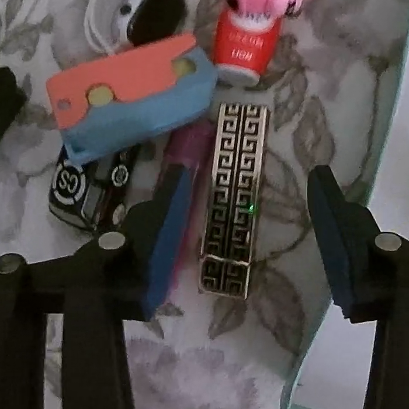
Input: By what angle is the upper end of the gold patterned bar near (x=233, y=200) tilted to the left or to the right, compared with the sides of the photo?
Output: 8 degrees to the right
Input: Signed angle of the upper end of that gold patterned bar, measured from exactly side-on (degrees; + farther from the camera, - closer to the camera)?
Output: -2
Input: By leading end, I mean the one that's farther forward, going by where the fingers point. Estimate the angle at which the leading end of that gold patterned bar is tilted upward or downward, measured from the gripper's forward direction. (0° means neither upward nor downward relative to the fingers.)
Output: 57 degrees upward
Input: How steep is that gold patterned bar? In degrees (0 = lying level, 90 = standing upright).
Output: 0 degrees
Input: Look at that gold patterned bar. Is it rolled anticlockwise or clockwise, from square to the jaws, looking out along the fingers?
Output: clockwise
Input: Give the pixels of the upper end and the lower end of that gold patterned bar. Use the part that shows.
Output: (x=246, y=103) and (x=219, y=296)
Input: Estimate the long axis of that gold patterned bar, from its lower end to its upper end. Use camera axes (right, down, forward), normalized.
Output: (0.14, -0.99, -0.05)
